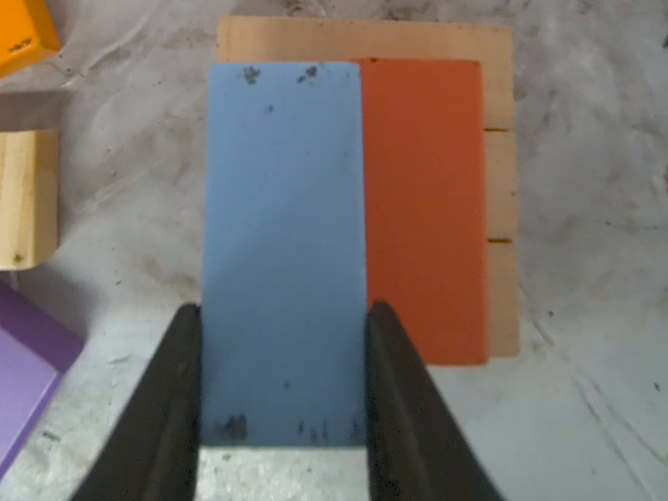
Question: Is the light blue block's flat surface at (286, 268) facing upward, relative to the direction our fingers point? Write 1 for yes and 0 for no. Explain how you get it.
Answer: Normal (right, down, forward): x=0.09, y=0.12, z=-0.99
Fingers: x=-0.08, y=-0.74, z=0.67
Result: 1

